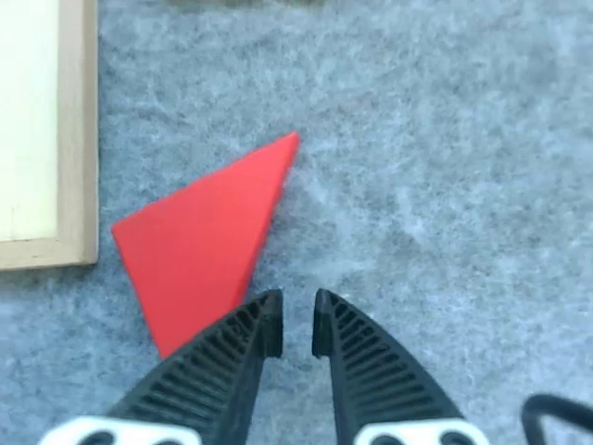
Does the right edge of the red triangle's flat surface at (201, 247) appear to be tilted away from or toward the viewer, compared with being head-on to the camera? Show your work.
Normal (right, down, forward): x=-0.10, y=-0.18, z=-0.98
Result: toward
